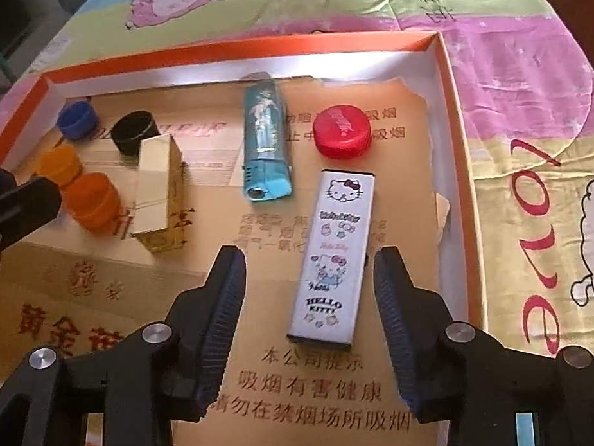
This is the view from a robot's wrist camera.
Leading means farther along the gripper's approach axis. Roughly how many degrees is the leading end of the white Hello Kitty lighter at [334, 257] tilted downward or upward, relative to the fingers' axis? 38° up
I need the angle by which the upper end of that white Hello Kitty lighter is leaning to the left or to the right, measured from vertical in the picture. 10° right
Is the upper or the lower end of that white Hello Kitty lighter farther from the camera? Upper
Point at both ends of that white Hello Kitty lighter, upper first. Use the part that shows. [349, 170] and [319, 344]
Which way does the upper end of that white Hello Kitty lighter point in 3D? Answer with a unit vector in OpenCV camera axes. [0.20, -0.87, 0.44]
